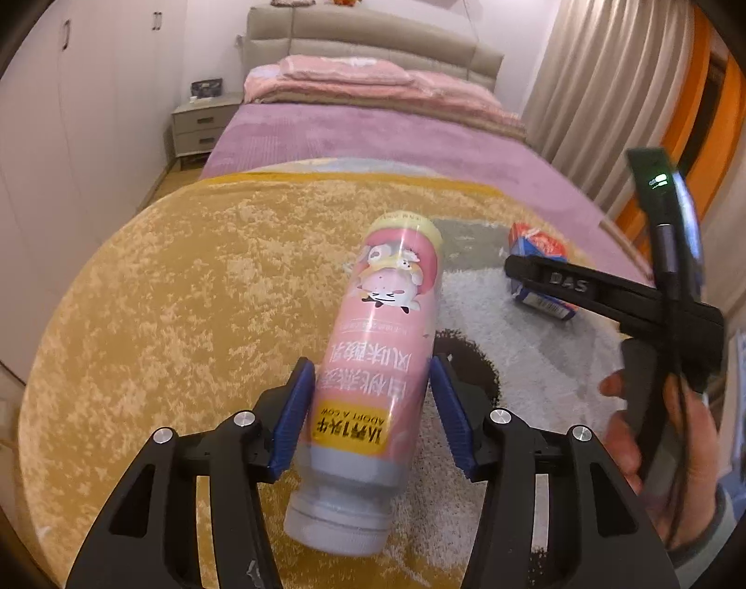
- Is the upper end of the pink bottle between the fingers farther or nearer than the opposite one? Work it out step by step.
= Ends: upper column 406, row 211; lower column 335, row 553
Axis, lower to upper (right, down, forward): [0.19, -0.81, 0.55]
Result: farther
